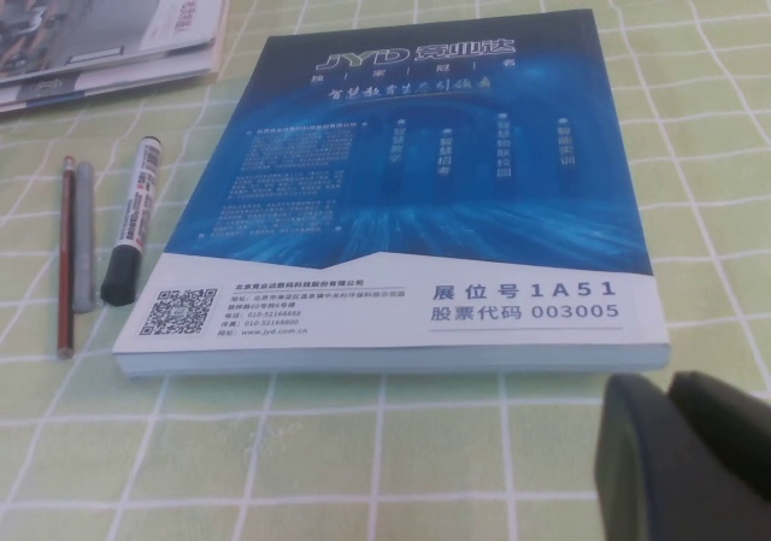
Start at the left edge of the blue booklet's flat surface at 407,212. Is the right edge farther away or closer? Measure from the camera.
Closer

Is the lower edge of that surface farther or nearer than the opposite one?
Nearer

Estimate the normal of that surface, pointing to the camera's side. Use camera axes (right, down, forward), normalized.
(-0.14, -0.74, -0.65)

